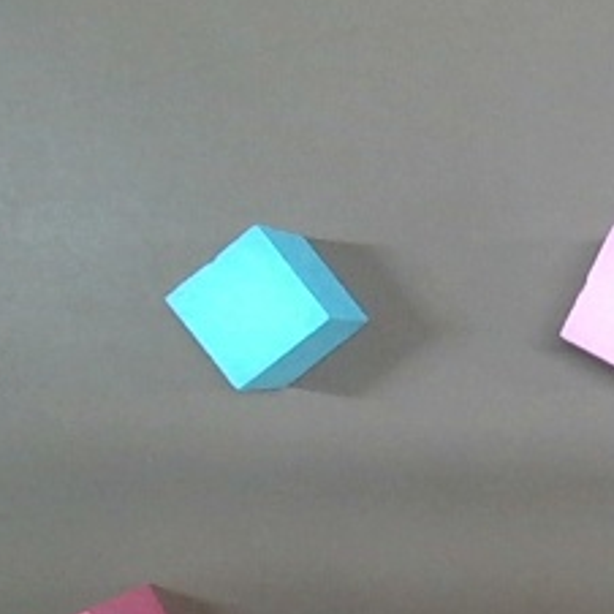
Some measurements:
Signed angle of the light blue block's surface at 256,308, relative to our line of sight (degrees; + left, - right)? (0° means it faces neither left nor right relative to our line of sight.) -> 28
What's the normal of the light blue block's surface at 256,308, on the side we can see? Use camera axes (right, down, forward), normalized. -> [-0.44, -0.03, -0.90]
